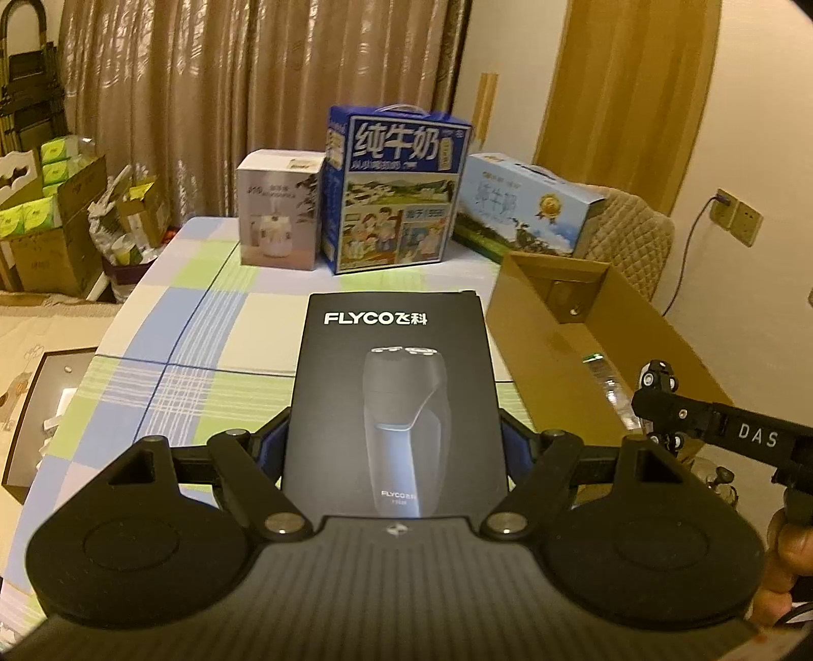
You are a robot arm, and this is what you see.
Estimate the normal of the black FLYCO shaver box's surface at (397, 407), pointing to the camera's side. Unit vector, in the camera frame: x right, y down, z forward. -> x=0.04, y=-0.60, z=-0.80
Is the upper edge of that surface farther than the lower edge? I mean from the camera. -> yes
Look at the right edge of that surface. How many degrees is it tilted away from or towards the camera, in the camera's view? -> away from the camera by 1°
